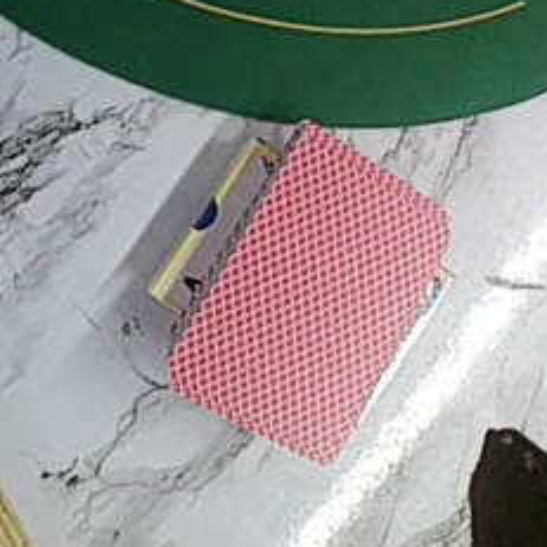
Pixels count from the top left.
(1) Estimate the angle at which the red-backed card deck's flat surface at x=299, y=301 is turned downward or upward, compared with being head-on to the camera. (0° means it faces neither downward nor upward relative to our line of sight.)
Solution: 5 degrees downward
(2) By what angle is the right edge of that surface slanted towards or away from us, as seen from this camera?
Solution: 13 degrees away from us
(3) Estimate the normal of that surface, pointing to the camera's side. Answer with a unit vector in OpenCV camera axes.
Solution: [0.19, 0.04, -0.98]
